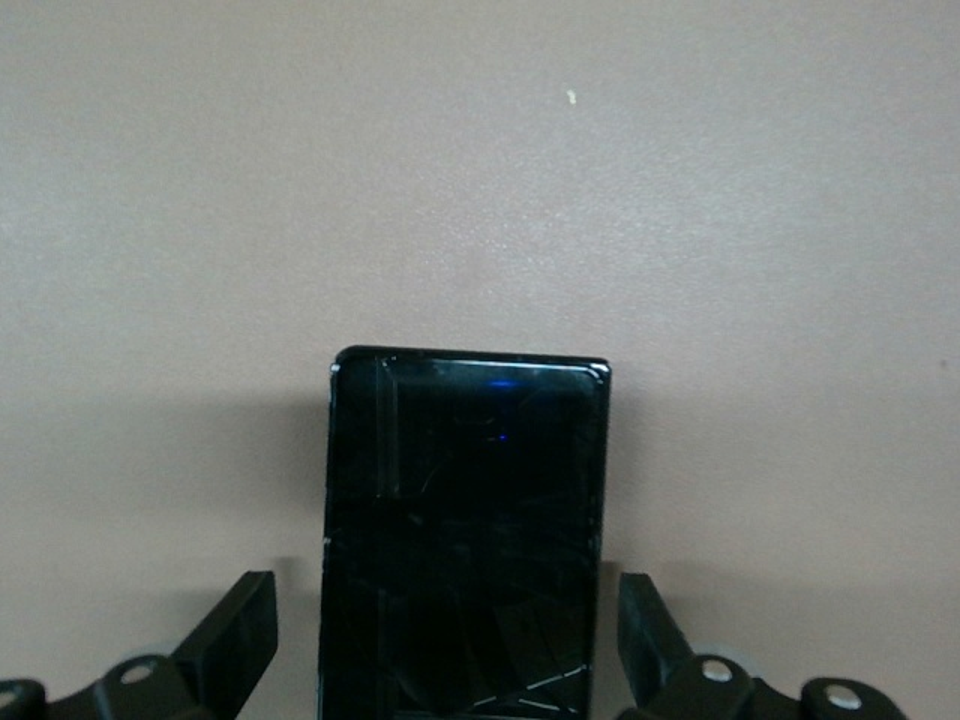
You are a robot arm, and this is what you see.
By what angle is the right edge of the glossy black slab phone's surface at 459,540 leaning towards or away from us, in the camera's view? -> towards by 4 deg
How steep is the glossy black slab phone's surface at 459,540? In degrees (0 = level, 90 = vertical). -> 2 deg
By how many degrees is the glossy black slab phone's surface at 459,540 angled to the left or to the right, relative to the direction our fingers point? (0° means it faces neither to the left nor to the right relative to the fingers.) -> left by 1 deg
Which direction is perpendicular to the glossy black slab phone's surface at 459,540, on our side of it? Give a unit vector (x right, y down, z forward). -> (-0.03, 0.01, -1.00)
